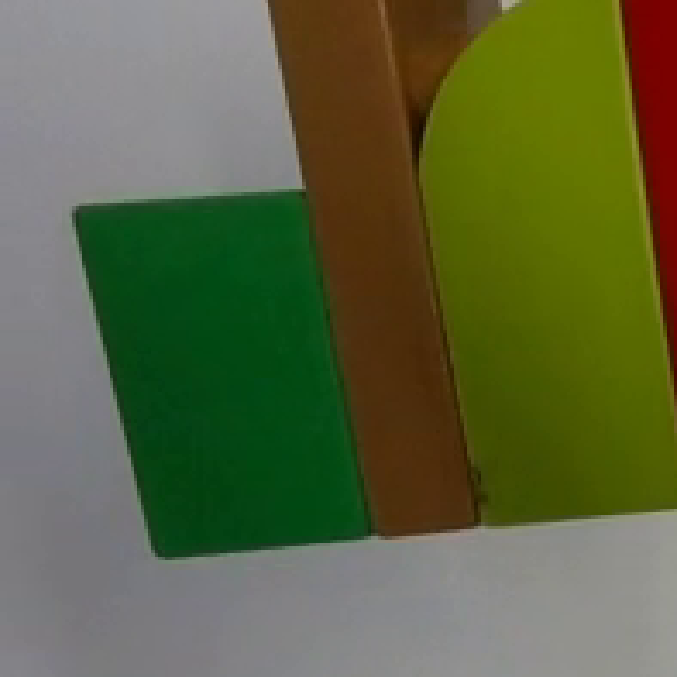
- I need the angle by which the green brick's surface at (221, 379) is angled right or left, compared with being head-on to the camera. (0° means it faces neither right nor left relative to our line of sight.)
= left by 29 deg
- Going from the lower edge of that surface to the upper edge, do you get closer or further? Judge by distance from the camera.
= closer
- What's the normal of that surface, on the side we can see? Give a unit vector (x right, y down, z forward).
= [-0.43, 0.11, -0.90]
